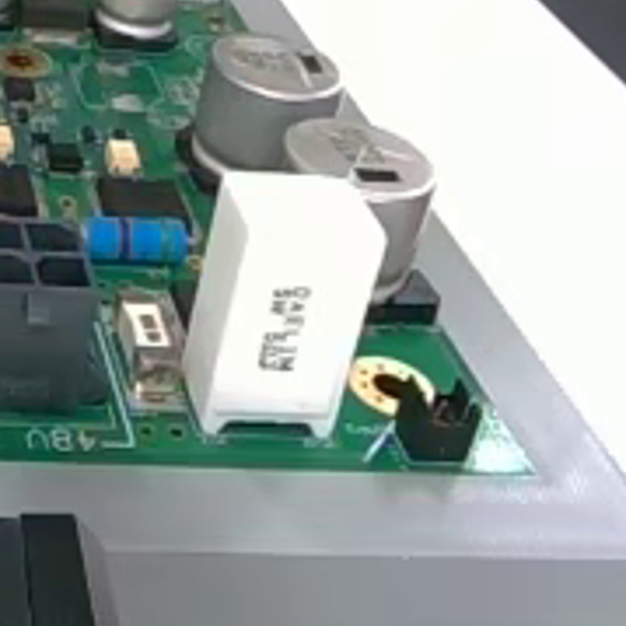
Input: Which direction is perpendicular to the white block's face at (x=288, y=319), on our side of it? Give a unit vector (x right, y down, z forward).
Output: (0.34, 0.51, -0.79)
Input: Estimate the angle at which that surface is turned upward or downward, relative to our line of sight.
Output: 33° down.
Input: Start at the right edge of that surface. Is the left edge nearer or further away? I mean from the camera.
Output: Nearer.
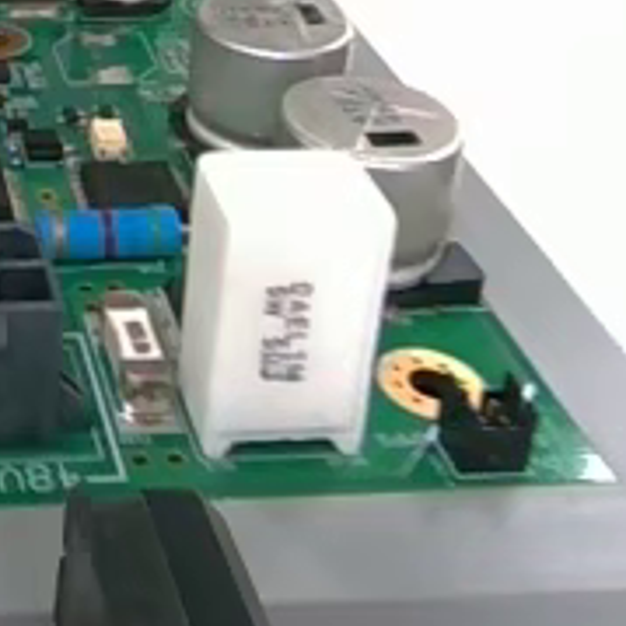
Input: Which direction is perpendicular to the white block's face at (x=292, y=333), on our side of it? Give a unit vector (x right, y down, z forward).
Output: (0.29, 0.53, -0.80)
